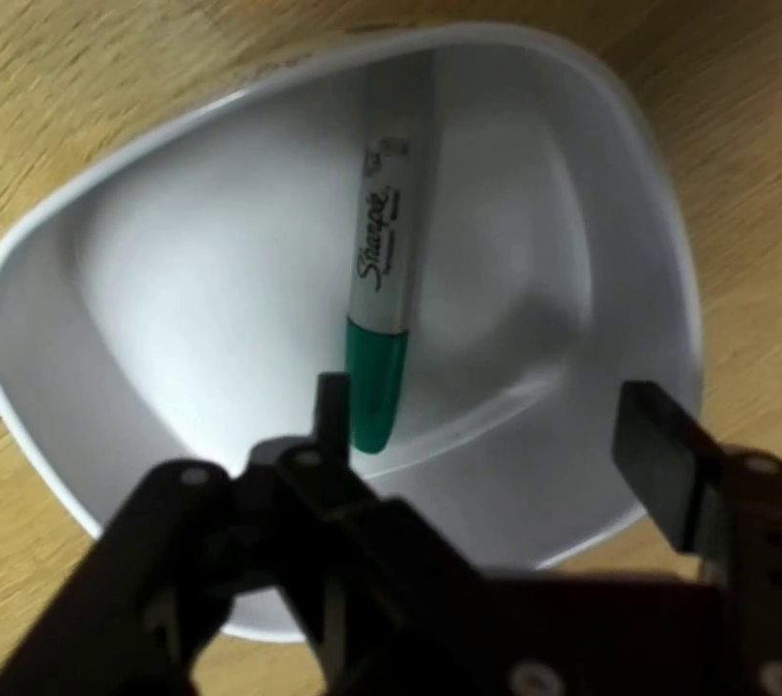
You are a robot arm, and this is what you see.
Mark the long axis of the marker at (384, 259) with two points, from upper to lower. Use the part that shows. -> (405, 50) and (365, 452)
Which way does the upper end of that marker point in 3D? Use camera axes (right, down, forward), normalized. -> [0.10, -0.90, -0.42]
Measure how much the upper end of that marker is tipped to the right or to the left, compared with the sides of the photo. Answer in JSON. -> {"direction": "right", "degrees": 6}
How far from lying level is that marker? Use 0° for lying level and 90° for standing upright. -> 5 degrees.
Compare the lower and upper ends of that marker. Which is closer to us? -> The upper end.
